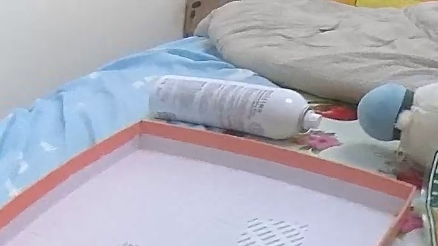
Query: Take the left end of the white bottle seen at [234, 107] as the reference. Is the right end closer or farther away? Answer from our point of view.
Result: closer
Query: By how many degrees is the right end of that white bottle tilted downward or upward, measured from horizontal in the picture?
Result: 10° downward
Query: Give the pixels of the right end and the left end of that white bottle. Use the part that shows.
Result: [319, 124] and [150, 96]
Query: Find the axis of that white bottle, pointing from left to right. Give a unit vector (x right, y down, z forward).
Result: [0.82, 0.20, -0.53]
